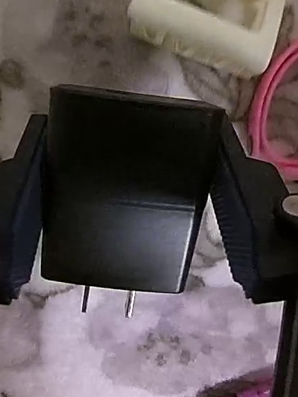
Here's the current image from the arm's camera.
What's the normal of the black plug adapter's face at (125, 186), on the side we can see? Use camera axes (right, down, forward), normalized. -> (-0.03, 0.37, -0.93)
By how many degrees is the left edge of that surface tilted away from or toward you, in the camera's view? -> 5 deg away
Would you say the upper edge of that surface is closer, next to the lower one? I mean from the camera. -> yes
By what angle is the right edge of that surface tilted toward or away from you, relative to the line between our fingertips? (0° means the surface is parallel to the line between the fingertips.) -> 5 deg toward
